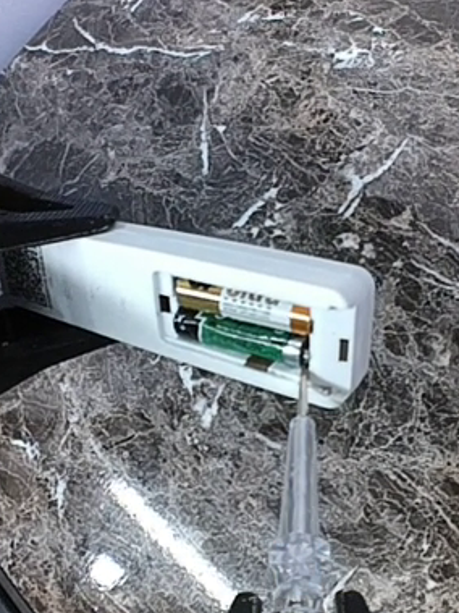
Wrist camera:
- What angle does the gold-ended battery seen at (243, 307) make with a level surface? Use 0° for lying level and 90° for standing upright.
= 3°
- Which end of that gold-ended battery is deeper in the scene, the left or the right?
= left
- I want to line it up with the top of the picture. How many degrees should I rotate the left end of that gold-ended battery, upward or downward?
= turn it 12° down
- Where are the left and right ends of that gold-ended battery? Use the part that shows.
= (172, 292) and (313, 321)
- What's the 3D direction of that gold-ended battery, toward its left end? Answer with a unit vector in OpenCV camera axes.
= (-0.84, -0.18, 0.52)
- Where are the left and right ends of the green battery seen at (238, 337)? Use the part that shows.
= (174, 320) and (302, 354)
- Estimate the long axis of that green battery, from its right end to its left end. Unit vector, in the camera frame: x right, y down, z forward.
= (-0.84, -0.20, 0.50)
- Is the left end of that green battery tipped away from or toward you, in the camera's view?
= away
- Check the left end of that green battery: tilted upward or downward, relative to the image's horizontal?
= up
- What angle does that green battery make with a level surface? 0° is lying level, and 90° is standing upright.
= 2°
